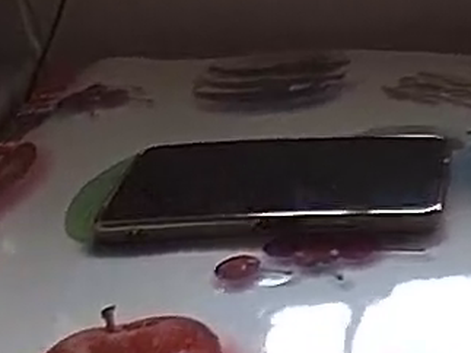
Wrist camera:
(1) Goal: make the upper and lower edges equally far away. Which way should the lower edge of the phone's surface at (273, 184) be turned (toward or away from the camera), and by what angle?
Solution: turn it away from the camera by 60 deg
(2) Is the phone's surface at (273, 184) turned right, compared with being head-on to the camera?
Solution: nope
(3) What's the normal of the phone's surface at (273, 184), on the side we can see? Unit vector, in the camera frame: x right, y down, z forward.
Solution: (-0.15, -0.86, -0.48)
